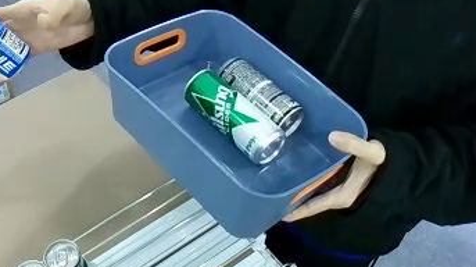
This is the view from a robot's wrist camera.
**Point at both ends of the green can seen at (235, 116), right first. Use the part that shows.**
(278, 153) and (190, 80)

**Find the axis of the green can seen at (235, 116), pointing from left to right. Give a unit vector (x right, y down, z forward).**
x=0.70, y=0.60, z=-0.39

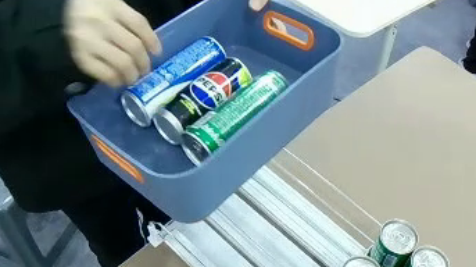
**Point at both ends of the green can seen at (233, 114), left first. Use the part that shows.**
(185, 153) and (282, 76)

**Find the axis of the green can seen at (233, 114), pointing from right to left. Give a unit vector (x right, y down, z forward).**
x=-0.68, y=0.56, z=-0.46

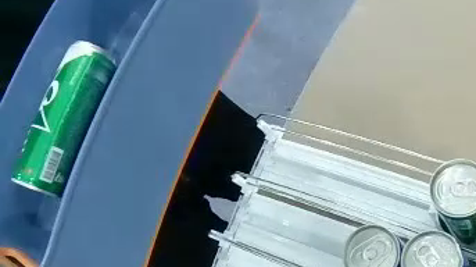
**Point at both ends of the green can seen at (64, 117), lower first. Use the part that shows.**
(36, 190) and (98, 46)

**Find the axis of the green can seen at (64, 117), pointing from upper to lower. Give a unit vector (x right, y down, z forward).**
x=-0.38, y=0.90, z=-0.20

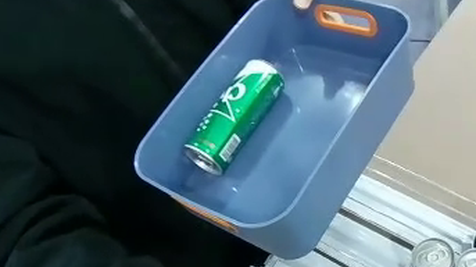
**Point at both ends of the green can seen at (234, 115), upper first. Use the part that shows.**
(273, 66) and (196, 165)

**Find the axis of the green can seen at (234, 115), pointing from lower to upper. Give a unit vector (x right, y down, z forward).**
x=0.57, y=-0.76, z=0.31

